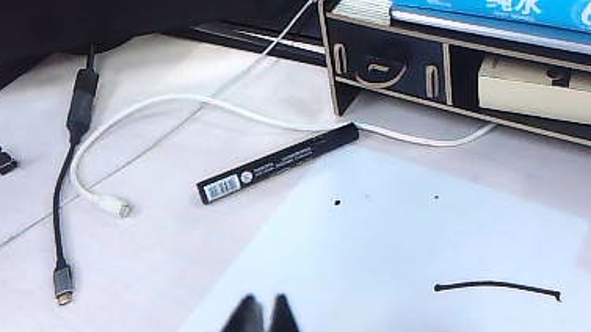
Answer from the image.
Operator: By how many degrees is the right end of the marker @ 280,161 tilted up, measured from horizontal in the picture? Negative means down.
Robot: 23
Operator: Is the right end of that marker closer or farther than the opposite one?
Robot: farther
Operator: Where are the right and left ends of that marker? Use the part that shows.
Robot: 357,129 and 200,195
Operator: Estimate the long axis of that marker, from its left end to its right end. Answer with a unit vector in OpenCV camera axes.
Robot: x=0.90, y=-0.37, z=0.23
